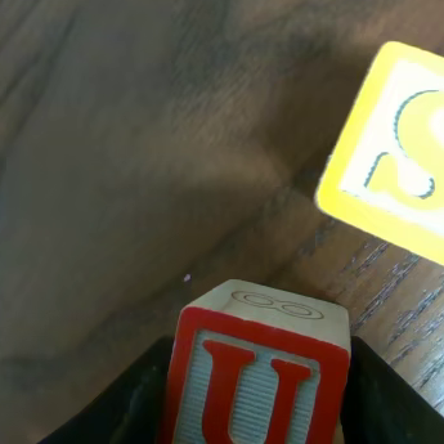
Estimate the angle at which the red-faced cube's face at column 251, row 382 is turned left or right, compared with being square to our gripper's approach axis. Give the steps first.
Normal (right, down, forward): x=-0.20, y=0.00, z=-0.98
Fingers: x=0.08, y=-0.46, z=0.88
Result: 8 degrees left.

